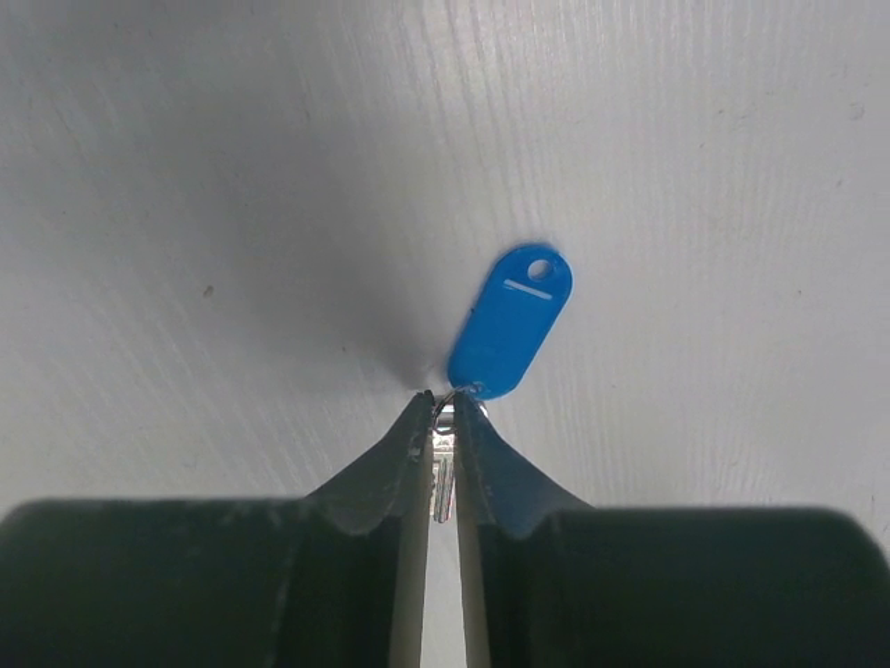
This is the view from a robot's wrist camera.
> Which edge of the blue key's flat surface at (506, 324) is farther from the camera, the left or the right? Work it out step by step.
Normal (right, down, forward): [0.14, 0.50, -0.85]
Result: right
